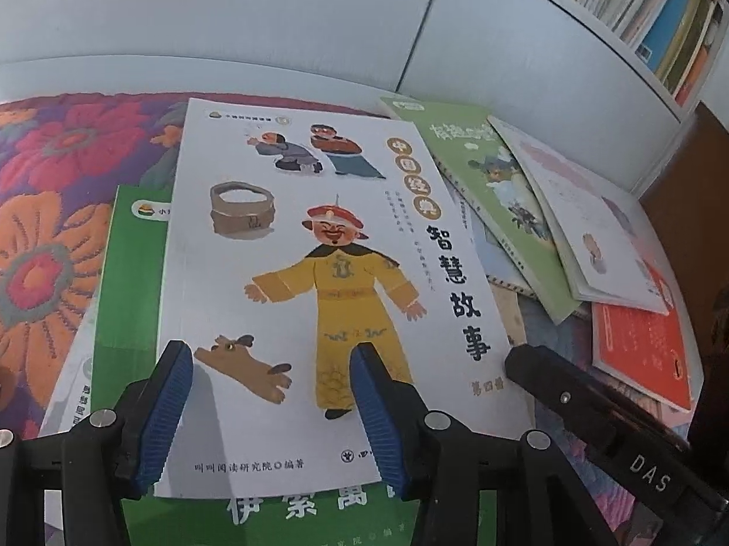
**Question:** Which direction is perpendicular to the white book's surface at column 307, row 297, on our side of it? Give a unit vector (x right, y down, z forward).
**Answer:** (0.36, -0.54, -0.76)

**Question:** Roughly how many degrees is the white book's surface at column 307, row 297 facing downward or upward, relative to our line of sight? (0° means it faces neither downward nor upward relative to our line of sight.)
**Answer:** 30° upward

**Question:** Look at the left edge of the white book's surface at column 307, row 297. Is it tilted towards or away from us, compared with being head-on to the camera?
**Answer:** towards us

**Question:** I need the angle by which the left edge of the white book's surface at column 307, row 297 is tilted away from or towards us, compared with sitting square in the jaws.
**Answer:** 8° towards us

